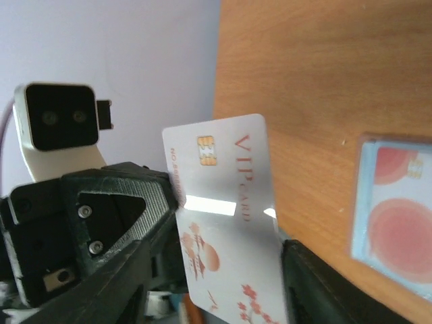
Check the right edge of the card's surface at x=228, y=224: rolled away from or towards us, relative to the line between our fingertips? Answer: towards us
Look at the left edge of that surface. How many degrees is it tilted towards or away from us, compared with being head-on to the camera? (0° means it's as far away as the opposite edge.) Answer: 41 degrees away from us
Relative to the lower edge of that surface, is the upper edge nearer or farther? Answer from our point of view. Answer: nearer
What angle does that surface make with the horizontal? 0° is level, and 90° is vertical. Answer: 31 degrees
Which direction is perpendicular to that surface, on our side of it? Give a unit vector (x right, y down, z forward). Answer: (-0.64, 0.20, -0.74)
